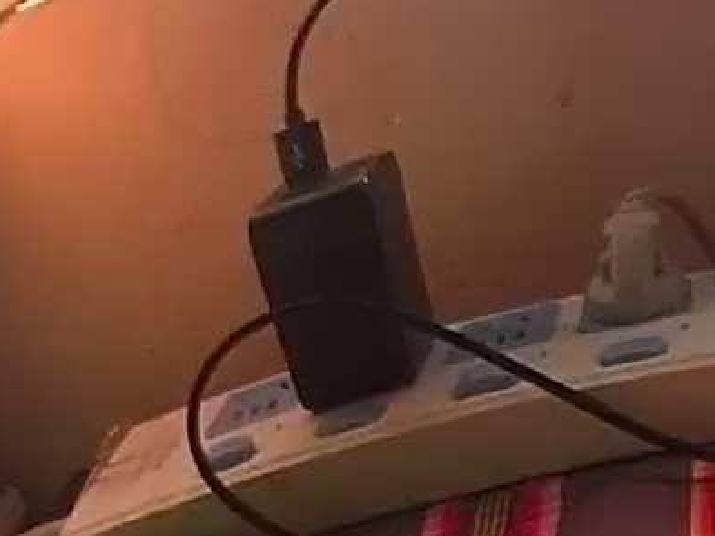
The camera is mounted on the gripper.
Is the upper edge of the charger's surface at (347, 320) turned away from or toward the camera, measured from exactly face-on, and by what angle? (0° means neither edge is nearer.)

20 deg toward

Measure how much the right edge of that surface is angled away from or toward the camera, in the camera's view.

7 deg toward

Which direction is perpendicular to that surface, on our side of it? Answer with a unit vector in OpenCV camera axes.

x=-0.11, y=0.29, z=-0.95

